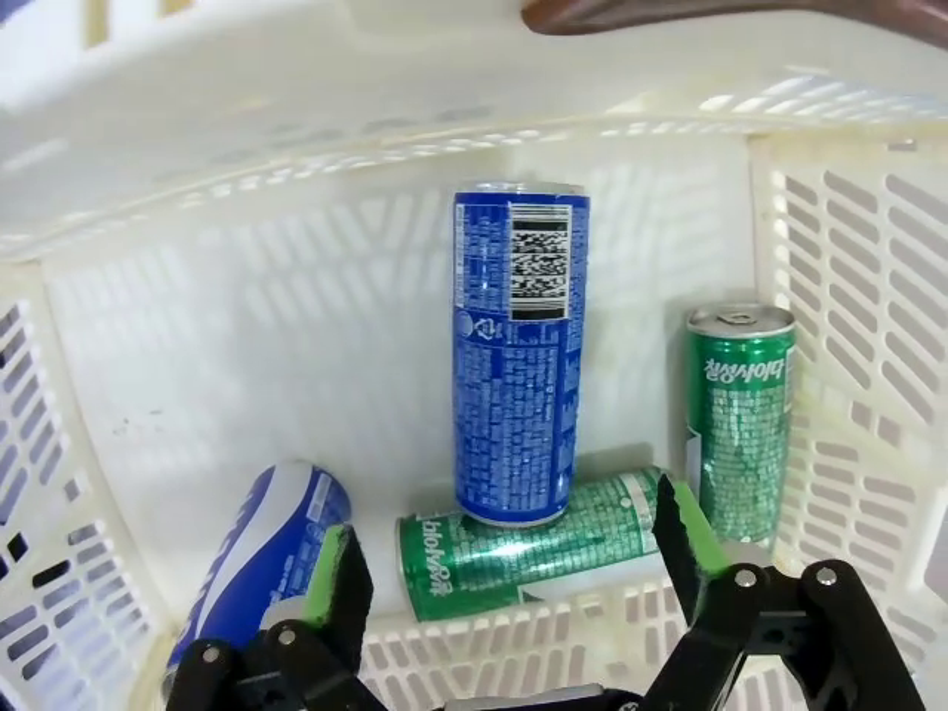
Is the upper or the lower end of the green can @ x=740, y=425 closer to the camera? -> the upper end
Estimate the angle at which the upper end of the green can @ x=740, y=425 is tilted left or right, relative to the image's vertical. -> 0°
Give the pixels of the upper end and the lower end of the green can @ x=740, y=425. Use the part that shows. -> x=734, y=303 and x=736, y=546
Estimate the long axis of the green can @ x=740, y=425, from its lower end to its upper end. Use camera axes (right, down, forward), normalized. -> [-0.21, -0.94, -0.28]
